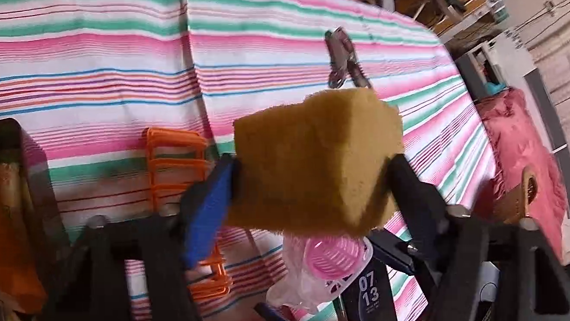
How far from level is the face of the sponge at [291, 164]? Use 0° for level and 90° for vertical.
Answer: 67°
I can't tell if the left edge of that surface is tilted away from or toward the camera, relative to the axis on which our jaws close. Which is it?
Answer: away from the camera
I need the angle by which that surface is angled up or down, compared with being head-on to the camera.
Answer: 5° up
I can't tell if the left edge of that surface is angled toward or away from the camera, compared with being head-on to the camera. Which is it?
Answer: away from the camera
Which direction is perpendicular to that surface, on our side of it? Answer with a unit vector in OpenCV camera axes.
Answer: [-0.57, -0.09, -0.81]
